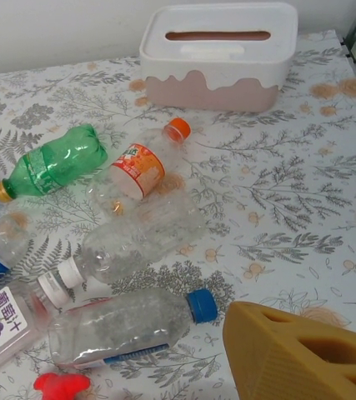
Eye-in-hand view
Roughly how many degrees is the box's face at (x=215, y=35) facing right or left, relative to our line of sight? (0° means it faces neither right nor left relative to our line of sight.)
right by 2 deg
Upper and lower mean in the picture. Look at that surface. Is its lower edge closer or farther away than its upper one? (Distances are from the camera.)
closer
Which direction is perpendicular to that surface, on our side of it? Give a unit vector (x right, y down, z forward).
(0.00, -0.51, -0.86)
